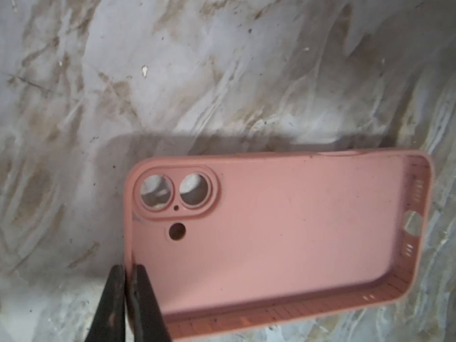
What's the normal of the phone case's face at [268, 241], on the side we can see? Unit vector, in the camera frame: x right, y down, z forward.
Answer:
x=0.50, y=0.22, z=-0.84
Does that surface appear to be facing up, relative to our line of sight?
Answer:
No
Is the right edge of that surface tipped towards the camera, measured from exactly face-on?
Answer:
No
